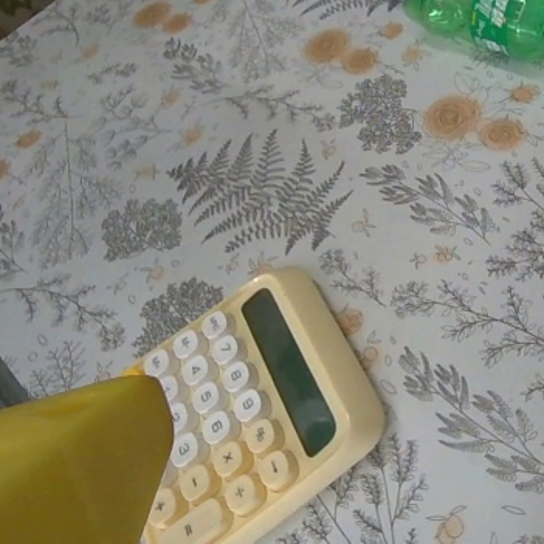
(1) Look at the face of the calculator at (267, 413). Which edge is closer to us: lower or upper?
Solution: Lower.
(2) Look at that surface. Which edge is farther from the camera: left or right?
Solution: Left.
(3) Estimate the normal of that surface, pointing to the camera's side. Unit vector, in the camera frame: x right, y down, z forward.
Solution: (-0.40, -0.46, -0.80)
